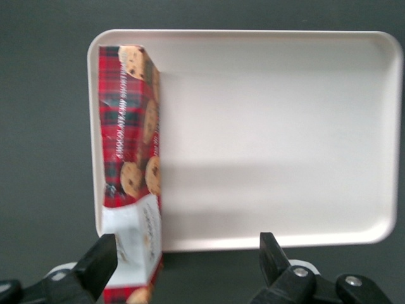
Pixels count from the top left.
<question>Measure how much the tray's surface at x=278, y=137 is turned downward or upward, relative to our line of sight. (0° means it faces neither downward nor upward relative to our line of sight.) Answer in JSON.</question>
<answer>{"direction": "down", "degrees": 1}</answer>
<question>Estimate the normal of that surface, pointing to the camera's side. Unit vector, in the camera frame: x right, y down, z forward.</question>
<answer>(0.03, 0.07, -1.00)</answer>
